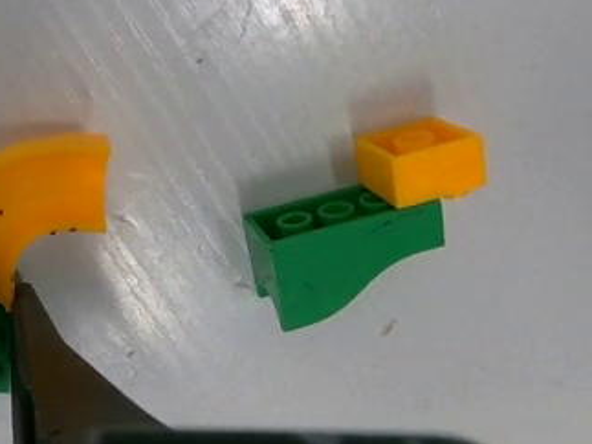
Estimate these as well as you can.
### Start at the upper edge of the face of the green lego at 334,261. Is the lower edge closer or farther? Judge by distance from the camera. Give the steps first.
Normal (right, down, forward): (0.34, 0.35, -0.87)
Result: farther

